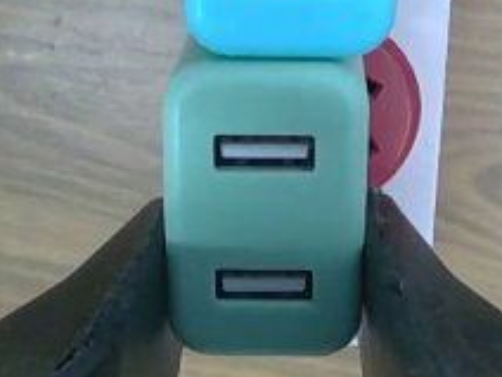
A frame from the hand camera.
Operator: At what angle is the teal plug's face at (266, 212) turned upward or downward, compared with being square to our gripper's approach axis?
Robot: 38° up.
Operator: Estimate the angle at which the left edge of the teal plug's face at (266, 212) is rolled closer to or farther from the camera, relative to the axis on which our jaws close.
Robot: 1° closer.
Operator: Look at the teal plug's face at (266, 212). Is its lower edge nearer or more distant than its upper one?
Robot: More distant.
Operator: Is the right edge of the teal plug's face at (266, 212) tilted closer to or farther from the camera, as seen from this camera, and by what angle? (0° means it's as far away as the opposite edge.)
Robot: 1° closer.
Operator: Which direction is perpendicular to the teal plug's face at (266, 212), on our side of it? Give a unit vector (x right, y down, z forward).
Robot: [-0.04, 0.29, -0.96]
